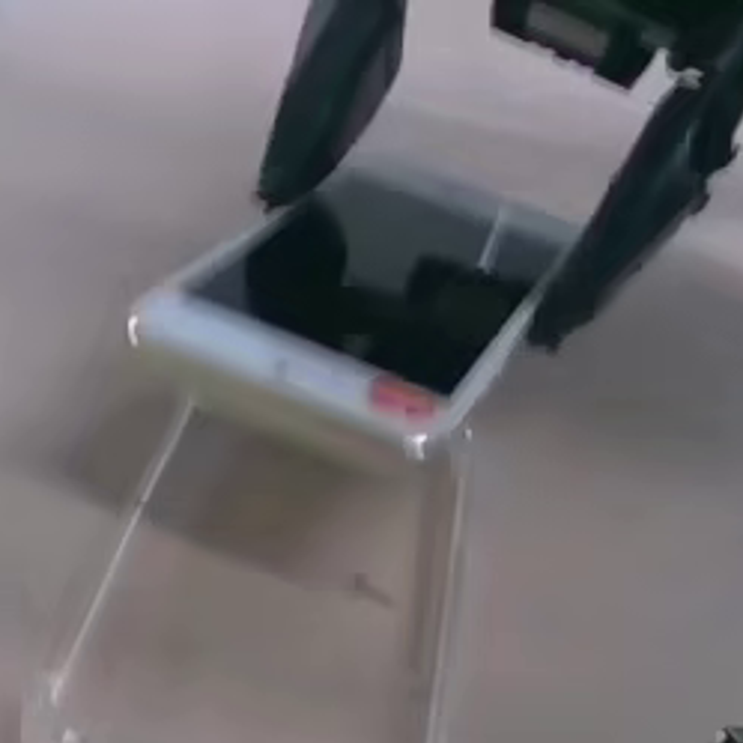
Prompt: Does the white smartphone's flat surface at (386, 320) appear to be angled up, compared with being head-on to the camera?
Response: Yes.

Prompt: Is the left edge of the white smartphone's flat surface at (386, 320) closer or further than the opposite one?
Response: Closer.

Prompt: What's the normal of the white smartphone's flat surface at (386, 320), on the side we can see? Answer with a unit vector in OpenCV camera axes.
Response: [0.23, -0.86, -0.45]

